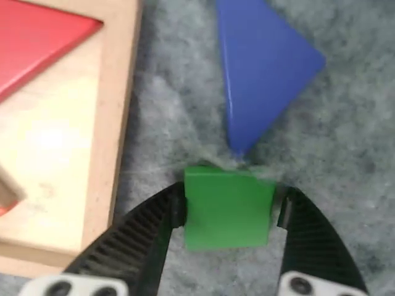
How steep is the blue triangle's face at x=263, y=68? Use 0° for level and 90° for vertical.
3 deg
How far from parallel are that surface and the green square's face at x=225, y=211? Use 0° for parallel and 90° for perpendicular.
3 deg
